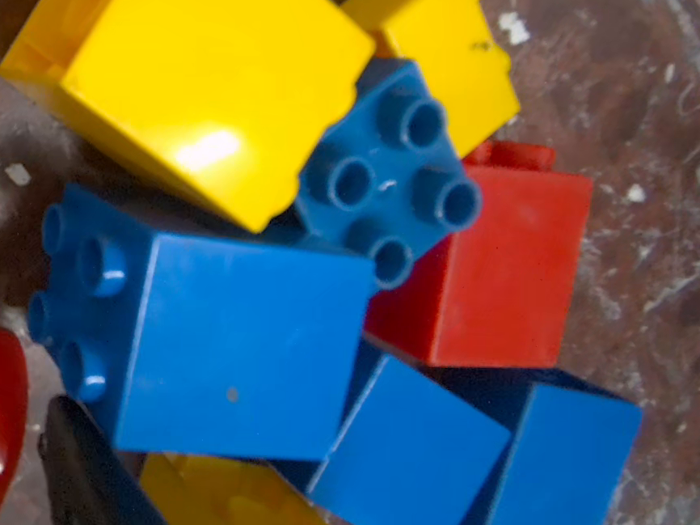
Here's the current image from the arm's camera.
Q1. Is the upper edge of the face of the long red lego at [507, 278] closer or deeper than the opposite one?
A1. Closer

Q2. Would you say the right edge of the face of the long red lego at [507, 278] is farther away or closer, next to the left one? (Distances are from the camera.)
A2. Farther away

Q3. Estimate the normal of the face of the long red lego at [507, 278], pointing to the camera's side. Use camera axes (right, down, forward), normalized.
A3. x=0.71, y=0.28, z=-0.65

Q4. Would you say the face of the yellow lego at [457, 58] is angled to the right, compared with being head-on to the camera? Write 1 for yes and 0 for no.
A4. 1

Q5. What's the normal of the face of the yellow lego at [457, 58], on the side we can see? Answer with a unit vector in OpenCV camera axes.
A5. x=0.73, y=0.28, z=-0.63

